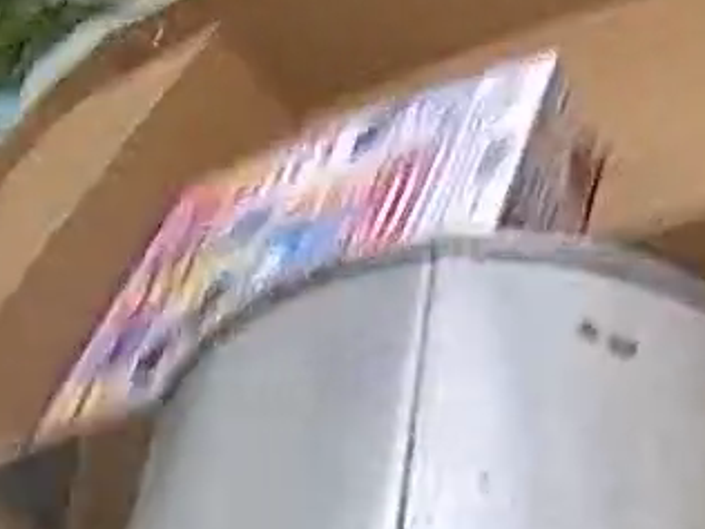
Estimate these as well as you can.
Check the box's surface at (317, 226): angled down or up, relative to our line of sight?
up

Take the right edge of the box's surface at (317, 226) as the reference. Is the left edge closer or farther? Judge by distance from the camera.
farther

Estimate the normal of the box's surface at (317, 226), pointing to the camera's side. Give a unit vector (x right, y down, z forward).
x=-0.48, y=-0.79, z=-0.38

